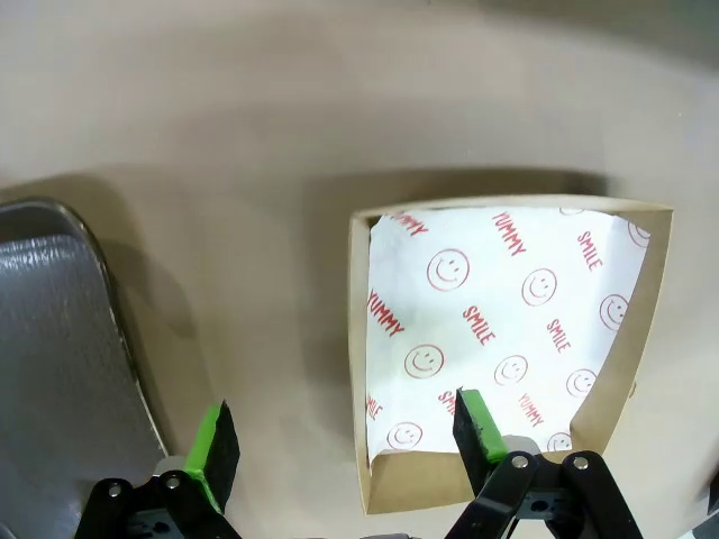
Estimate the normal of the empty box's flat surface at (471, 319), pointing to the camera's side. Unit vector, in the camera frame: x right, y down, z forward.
x=0.06, y=0.35, z=-0.93
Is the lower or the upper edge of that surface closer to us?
Upper
